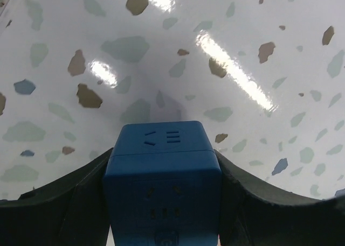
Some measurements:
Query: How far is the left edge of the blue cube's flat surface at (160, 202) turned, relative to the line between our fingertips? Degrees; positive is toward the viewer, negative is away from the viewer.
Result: 2
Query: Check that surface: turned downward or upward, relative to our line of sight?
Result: Downward
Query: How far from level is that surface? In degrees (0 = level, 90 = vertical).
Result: 6°
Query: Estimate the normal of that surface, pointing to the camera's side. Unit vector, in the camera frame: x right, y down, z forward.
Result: x=0.03, y=0.31, z=-0.95
